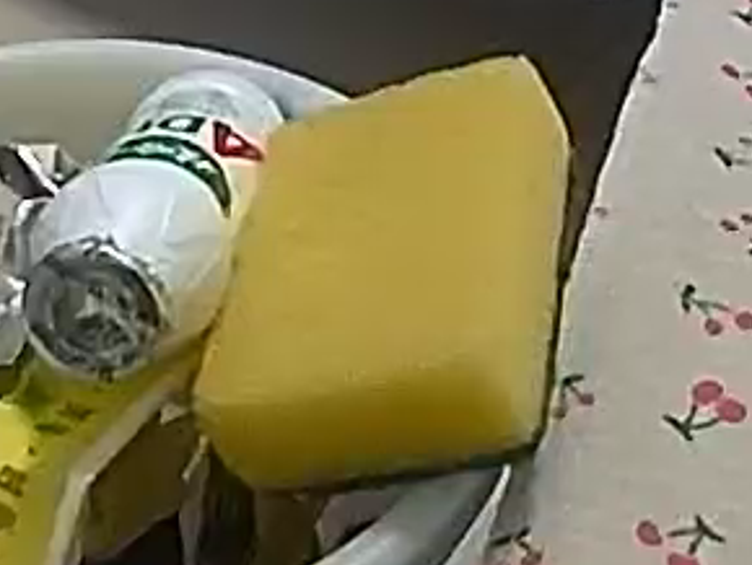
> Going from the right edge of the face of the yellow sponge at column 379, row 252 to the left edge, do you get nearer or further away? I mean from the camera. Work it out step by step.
Normal (right, down, forward): x=-0.38, y=-0.68, z=-0.63
Result: further away
